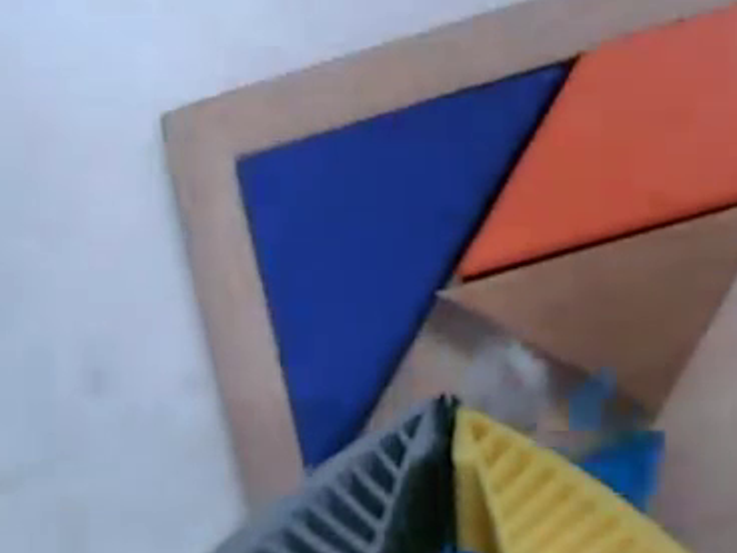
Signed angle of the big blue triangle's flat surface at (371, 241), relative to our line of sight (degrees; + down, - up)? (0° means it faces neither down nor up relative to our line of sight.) -4
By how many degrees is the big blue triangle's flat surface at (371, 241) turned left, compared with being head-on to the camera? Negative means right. 16
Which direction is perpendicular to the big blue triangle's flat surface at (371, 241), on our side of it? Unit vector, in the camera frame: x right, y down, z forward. x=-0.27, y=-0.04, z=-0.96
